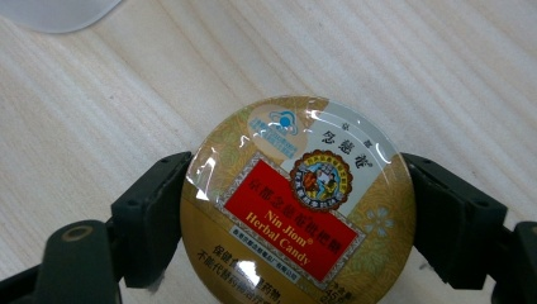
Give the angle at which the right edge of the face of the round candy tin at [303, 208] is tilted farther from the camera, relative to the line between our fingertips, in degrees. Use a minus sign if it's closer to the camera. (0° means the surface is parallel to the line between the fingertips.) -1
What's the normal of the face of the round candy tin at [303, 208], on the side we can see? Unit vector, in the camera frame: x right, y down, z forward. x=-0.01, y=0.00, z=-1.00
